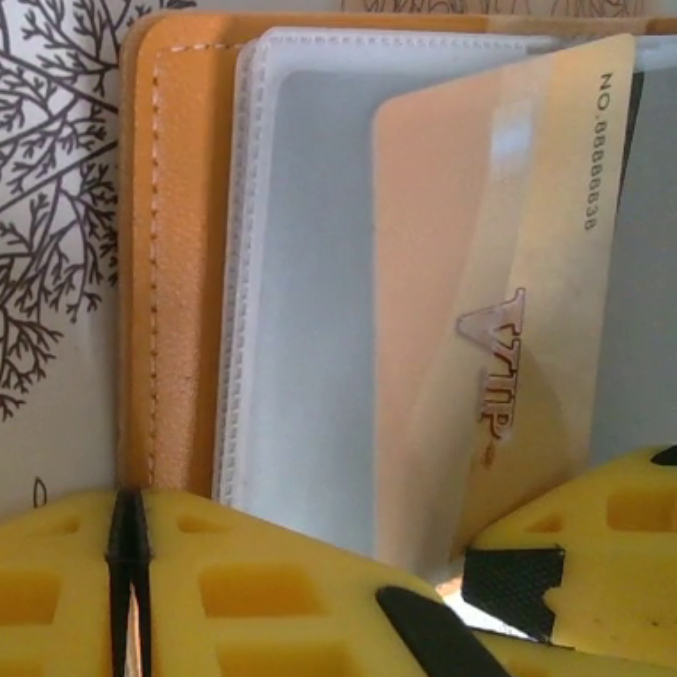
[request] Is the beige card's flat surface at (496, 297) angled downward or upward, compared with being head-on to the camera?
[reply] Down.
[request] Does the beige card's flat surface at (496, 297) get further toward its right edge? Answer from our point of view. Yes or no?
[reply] Yes.
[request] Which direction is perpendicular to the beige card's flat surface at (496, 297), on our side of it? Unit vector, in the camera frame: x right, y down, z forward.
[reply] (0.66, 0.37, -0.66)
